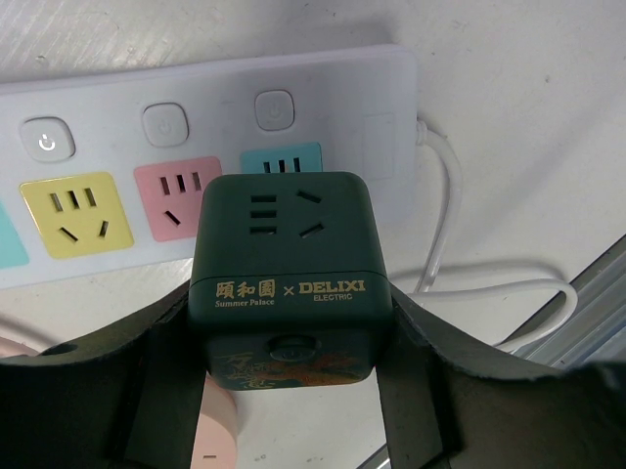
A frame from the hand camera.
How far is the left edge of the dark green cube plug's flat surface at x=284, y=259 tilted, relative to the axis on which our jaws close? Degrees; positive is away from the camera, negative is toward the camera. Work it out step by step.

Normal (right, down, forward): x=0.03, y=-0.61, z=-0.79
Line between the fingertips: x=1.00, y=0.01, z=0.00
Result: -1

